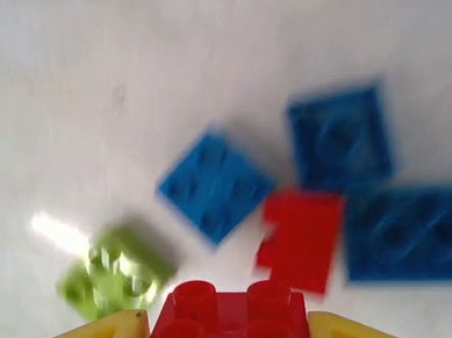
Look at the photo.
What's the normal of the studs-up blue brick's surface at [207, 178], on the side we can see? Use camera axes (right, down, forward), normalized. x=-0.11, y=0.00, z=-0.99
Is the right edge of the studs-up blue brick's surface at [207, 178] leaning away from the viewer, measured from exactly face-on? nope
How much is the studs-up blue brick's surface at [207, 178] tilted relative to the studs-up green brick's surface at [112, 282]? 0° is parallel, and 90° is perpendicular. 9 deg
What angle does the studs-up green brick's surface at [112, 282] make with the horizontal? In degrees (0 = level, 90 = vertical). 7 deg
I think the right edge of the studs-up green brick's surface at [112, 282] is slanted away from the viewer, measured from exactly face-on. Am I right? nope
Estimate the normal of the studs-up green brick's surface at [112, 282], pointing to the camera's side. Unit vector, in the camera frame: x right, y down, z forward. x=-0.26, y=-0.04, z=-0.96
